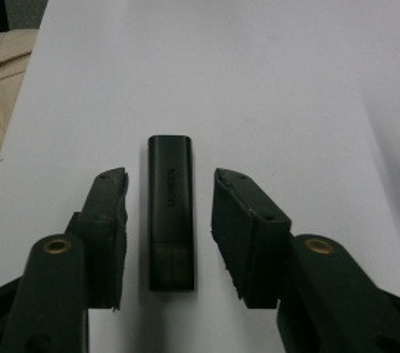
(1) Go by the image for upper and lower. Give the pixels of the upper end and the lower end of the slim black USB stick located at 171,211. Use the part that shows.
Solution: 168,135 and 173,292
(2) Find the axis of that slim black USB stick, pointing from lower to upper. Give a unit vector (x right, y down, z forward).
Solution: [-0.07, -0.91, 0.42]
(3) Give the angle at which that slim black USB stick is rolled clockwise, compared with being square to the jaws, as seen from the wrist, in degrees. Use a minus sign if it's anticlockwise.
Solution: 0
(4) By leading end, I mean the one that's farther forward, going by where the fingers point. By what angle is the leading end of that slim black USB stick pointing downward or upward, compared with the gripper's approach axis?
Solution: 48° up.
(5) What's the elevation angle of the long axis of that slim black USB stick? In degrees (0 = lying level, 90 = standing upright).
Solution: 2°.
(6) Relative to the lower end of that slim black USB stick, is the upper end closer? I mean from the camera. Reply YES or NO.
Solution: NO
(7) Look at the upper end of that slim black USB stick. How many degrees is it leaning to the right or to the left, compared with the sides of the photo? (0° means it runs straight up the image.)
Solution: 2° left.
